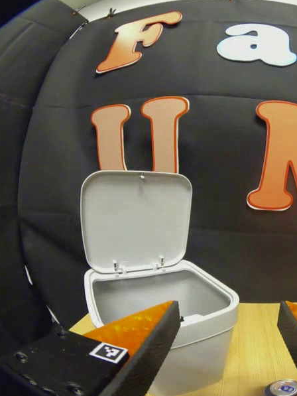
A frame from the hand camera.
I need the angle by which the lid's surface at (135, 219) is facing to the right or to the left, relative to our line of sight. Right by 17 deg.
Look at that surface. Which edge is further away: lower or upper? Lower.
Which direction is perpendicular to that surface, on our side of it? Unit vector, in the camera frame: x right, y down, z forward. x=0.33, y=0.22, z=-0.92
